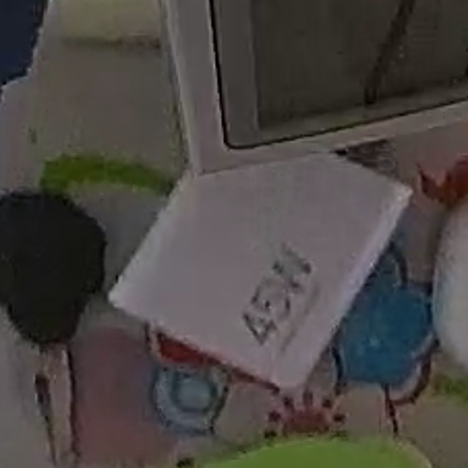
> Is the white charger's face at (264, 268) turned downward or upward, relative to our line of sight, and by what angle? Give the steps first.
Normal (right, down, forward): (-0.02, 0.07, -1.00)
Result: Downward by 5°.
